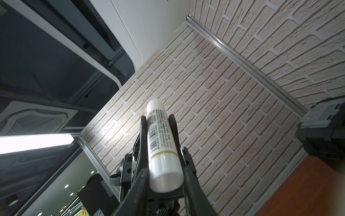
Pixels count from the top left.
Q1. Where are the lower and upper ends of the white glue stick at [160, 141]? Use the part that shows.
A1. [167, 191] and [154, 99]

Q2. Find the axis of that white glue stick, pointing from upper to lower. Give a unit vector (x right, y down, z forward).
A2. (0.20, 0.56, -0.80)

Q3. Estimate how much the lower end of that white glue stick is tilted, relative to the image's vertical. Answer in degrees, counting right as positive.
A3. 8

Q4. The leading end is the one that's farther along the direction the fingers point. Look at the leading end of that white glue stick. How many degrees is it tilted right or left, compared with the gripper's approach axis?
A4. 10° left

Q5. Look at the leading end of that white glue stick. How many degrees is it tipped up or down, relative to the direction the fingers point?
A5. 7° up

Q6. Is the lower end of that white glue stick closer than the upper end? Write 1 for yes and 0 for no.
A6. 1

